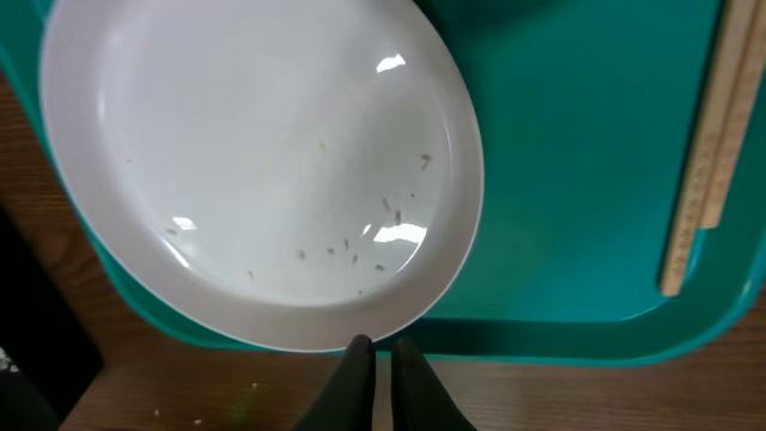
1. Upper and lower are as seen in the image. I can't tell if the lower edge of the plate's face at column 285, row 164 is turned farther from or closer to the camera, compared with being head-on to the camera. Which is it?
Farther from the camera.
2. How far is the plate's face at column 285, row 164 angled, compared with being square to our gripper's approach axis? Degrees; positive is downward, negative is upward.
1
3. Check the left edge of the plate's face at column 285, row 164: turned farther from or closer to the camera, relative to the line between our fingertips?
Farther from the camera.
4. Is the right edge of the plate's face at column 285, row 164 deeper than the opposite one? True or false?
False.
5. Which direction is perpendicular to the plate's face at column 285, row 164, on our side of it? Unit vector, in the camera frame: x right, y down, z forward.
[-0.18, 0.44, -0.88]
